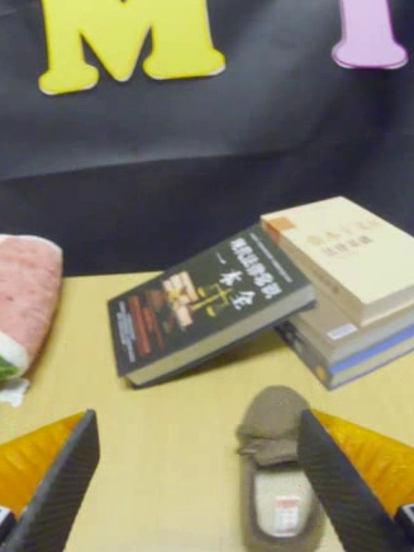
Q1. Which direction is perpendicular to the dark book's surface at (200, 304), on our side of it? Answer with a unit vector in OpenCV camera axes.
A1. (-0.42, -0.63, -0.65)

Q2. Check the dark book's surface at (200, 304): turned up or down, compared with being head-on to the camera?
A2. up

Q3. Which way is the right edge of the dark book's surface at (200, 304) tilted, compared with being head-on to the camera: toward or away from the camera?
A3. toward

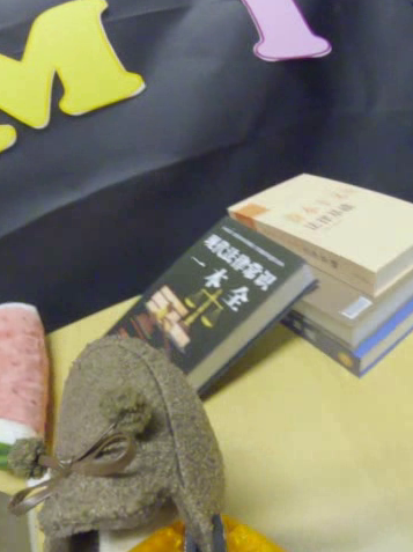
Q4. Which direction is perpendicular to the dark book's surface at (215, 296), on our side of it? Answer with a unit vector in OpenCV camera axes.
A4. (-0.54, -0.52, -0.66)

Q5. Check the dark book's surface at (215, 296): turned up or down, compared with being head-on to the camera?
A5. up

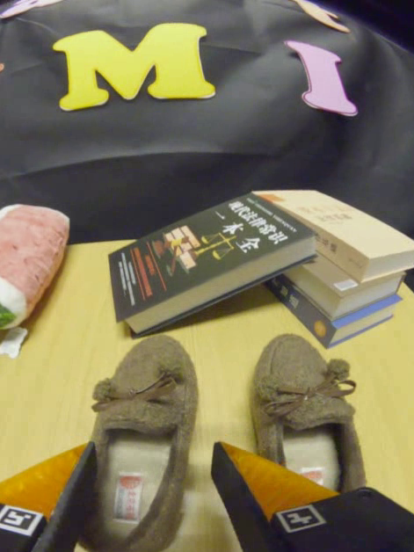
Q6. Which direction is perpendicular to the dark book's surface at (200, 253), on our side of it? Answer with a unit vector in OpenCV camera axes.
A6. (-0.30, -0.68, -0.67)

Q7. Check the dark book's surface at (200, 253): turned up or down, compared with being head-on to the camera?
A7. up

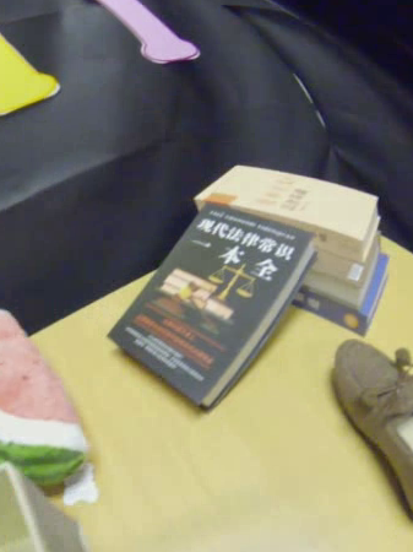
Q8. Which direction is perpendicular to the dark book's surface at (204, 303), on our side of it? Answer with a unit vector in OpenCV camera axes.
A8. (-0.31, -0.53, -0.79)

